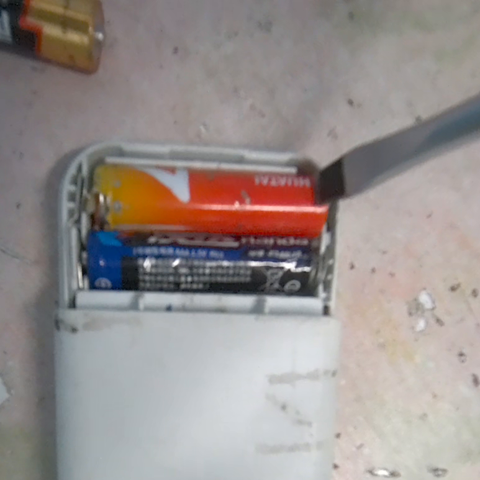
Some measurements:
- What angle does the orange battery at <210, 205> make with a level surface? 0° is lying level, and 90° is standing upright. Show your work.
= Ends: left <93, 202>; right <328, 208>
Axis, right to left (right, down, forward): (-0.98, -0.03, -0.20)
Up: (0.18, -0.23, -0.96)
Result: 2°
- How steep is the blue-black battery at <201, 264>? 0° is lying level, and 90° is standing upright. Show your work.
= Ends: right <319, 267>; left <84, 262>
Axis, left to right (right, down, forward): (0.97, 0.05, 0.22)
Up: (0.18, -0.23, -0.96)
Result: 3°
